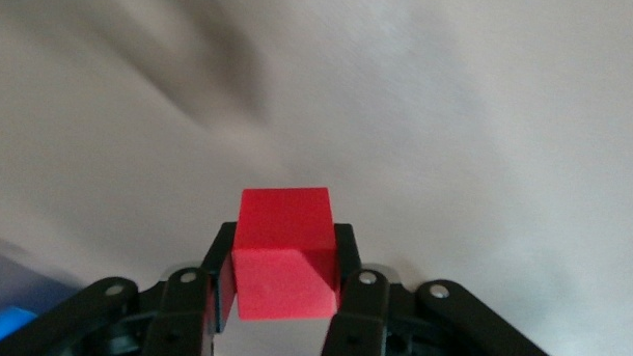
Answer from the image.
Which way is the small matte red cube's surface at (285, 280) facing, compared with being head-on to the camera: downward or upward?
downward

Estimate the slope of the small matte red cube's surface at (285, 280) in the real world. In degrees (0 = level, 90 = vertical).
16°

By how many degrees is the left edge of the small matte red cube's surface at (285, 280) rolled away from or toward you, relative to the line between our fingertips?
toward me by 1°

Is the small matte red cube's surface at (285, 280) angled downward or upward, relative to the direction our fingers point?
downward

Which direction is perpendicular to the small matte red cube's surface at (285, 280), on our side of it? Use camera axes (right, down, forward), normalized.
(0.03, 0.48, -0.88)

